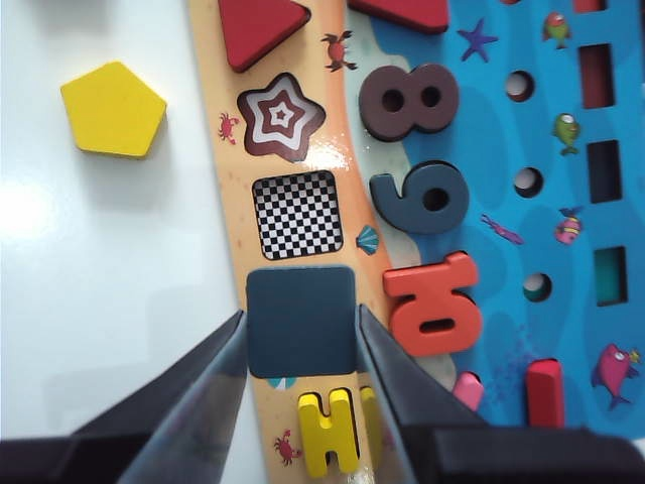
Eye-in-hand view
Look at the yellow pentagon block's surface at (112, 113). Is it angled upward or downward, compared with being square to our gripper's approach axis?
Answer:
up
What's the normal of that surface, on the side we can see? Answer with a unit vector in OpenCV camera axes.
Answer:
[0.32, 0.04, -0.95]
